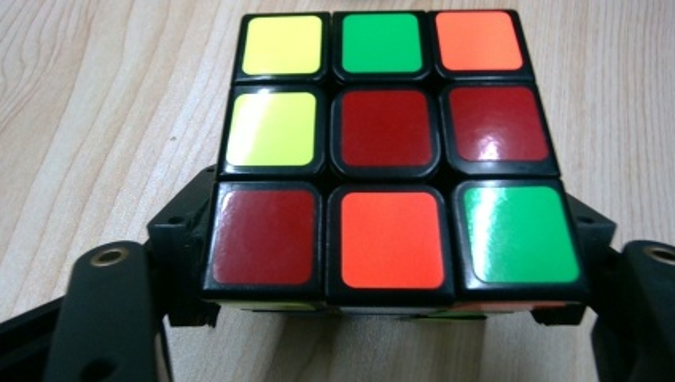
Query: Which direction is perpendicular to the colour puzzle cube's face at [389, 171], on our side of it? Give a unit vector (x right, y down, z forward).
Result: (-0.04, -0.38, -0.92)
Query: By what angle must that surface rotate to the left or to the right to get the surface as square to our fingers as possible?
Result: turn it right by 3°
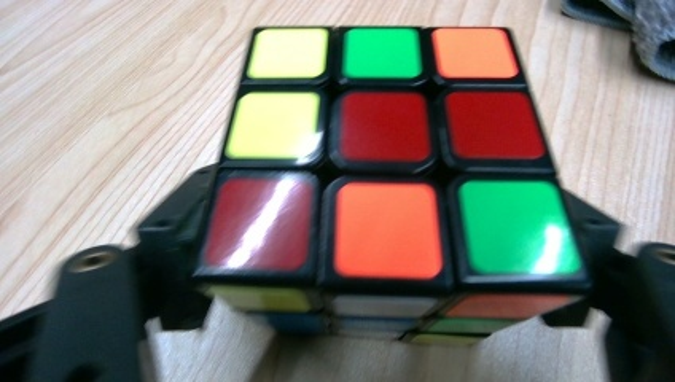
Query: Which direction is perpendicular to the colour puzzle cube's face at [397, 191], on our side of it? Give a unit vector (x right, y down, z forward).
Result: (-0.06, -0.48, -0.87)
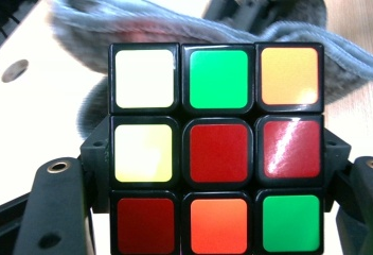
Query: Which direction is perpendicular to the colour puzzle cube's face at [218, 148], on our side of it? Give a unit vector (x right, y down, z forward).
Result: (-0.04, 0.03, -1.00)
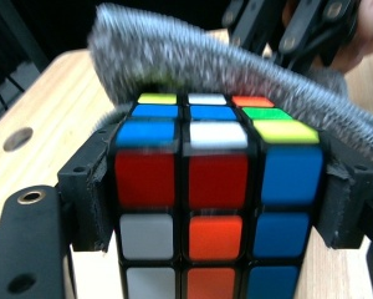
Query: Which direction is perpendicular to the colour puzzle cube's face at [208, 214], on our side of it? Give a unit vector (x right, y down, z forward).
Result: (-0.01, 0.36, -0.93)
